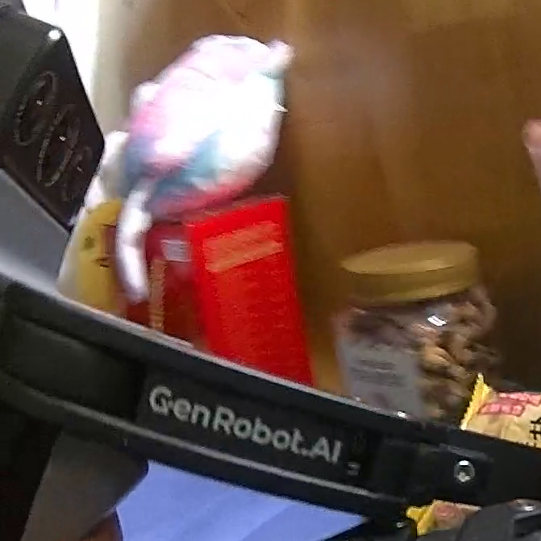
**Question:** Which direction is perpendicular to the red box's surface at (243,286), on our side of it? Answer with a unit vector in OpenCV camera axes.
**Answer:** [0.57, 0.02, -0.82]

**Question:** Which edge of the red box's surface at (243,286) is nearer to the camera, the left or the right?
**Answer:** the left edge

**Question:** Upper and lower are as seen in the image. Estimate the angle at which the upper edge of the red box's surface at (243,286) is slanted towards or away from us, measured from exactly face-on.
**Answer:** towards us by 2 degrees

